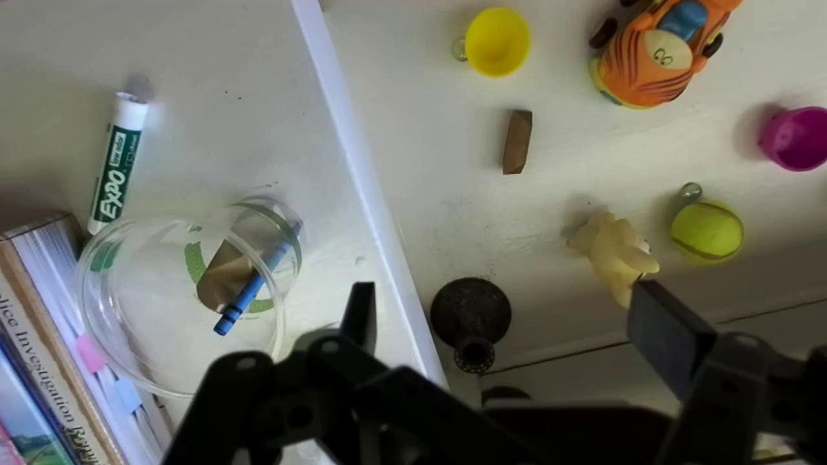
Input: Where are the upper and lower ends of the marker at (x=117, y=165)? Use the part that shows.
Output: (x=134, y=95) and (x=99, y=236)
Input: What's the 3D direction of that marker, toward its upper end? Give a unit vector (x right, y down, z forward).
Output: (0.41, -0.86, -0.30)
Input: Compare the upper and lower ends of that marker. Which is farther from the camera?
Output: Lower.
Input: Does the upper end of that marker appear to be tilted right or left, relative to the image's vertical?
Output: Right.
